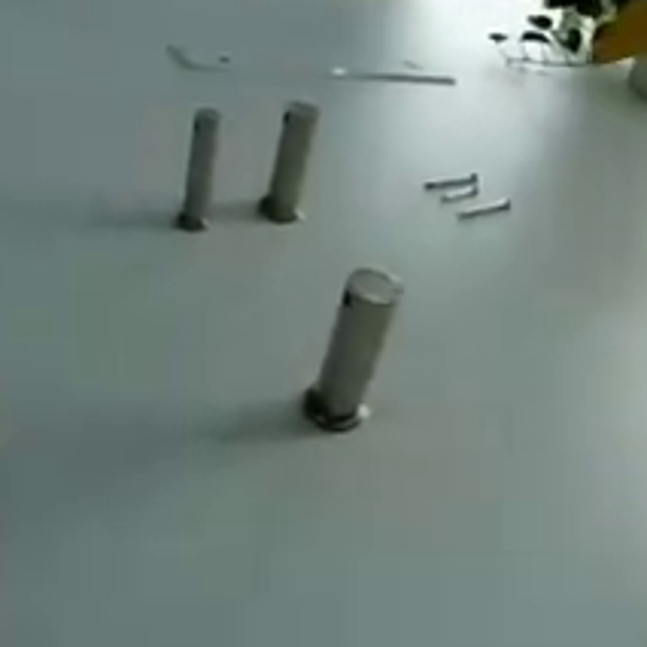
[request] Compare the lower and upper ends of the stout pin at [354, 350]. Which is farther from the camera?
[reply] The lower end.
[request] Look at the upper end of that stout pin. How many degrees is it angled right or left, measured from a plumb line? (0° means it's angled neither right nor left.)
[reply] 0 degrees.
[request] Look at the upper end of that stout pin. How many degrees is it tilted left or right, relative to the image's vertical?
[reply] Right by 19 degrees.
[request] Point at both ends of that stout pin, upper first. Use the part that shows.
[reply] [381, 270] and [326, 429]
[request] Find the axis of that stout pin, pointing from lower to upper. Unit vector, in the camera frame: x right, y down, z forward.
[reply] [0.22, -0.75, -0.62]
